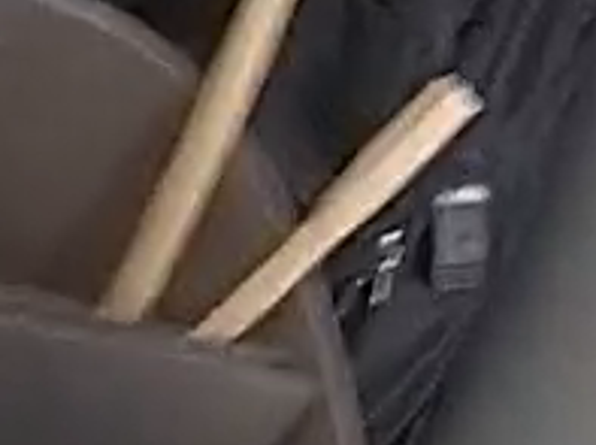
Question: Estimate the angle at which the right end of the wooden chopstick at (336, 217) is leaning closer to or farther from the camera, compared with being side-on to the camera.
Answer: 3° farther

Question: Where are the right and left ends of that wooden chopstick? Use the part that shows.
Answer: (466, 83) and (201, 348)

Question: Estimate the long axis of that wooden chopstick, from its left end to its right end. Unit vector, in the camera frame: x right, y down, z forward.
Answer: (0.74, -0.68, 0.04)

